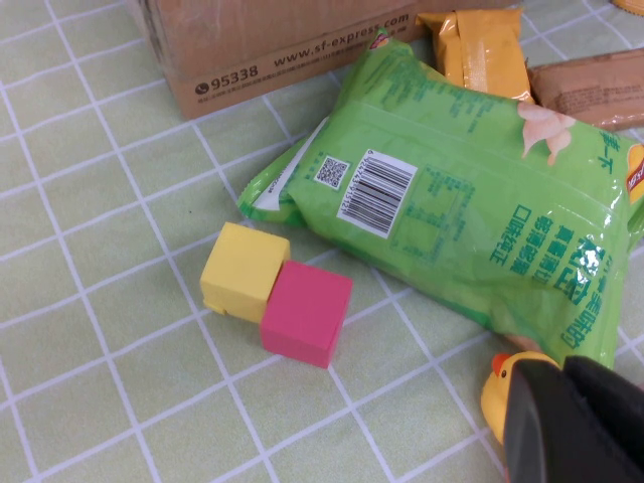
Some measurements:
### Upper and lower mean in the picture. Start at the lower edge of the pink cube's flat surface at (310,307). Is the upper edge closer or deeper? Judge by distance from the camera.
deeper

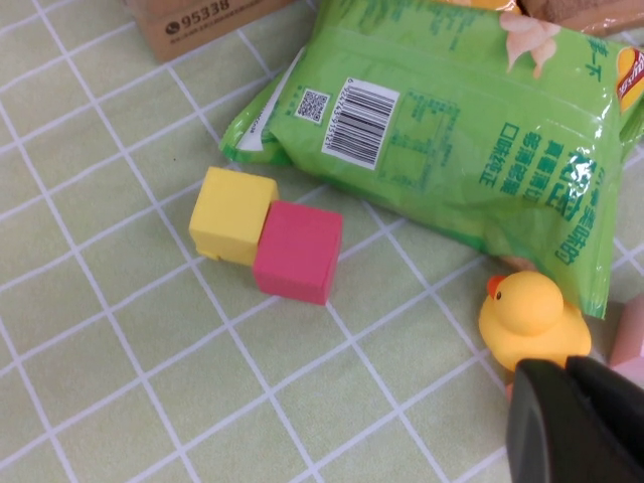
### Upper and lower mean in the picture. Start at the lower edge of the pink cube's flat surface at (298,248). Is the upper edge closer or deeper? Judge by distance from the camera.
deeper

